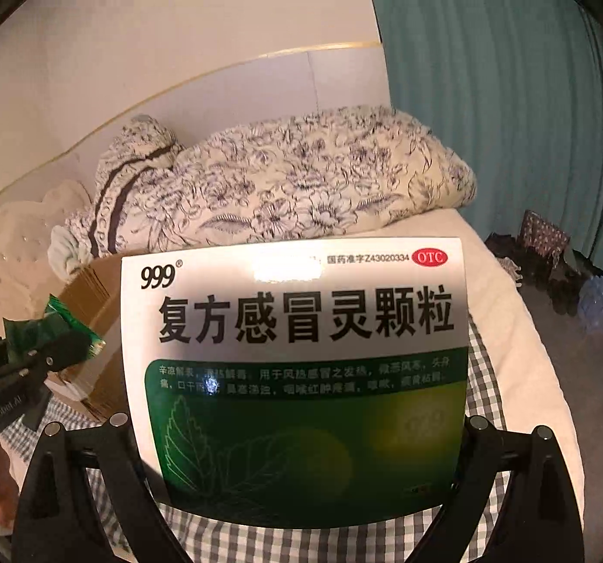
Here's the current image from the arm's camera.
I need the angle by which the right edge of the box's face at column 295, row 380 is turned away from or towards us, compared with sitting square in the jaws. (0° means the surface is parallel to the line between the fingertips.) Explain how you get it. Normal (right, down, forward): [-0.05, -0.17, -0.98]
Line between the fingertips: [1.00, 0.00, 0.01]
Result: 3° towards us
